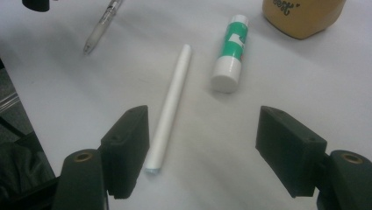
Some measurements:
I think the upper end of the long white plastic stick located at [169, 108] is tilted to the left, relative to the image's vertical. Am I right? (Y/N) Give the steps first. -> Ends: upper [188, 45]; lower [151, 173]
Result: N
